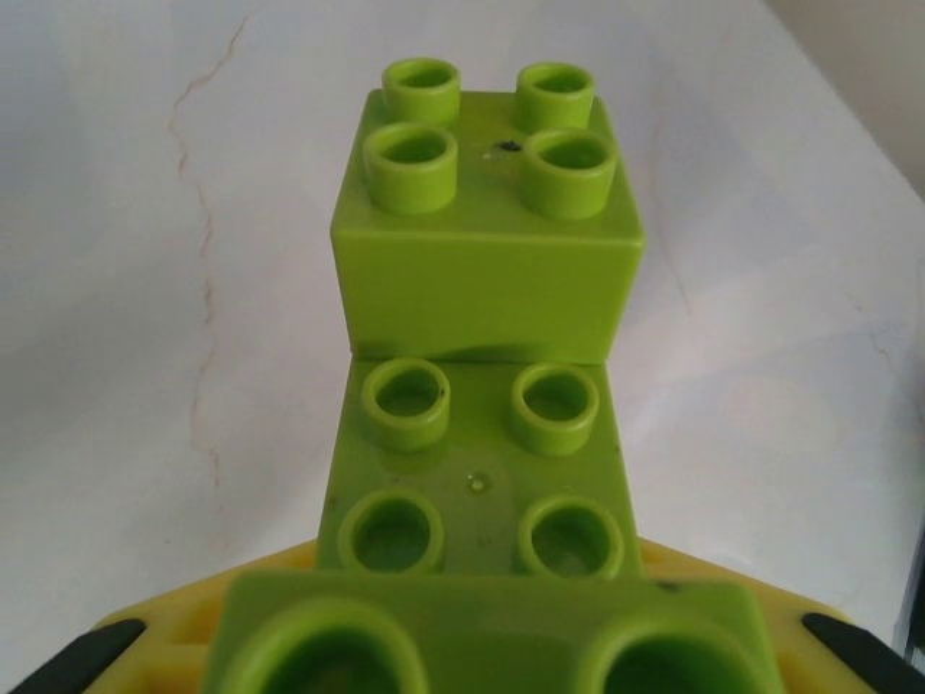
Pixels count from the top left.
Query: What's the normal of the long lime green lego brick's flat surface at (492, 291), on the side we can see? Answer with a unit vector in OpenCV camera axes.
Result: [-0.06, 0.71, -0.70]
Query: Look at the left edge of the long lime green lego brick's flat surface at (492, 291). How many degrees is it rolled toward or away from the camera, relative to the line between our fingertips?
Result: 3° away from the camera.
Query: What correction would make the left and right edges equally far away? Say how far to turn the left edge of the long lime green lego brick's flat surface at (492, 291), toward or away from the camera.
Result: Turn it 1° toward the camera.
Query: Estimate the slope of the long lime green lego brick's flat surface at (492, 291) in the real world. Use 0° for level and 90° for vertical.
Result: 67°.
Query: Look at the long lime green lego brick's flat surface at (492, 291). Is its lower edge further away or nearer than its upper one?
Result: Further away.
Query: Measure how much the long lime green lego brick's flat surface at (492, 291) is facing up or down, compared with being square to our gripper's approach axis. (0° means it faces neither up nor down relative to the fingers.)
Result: 20° down.
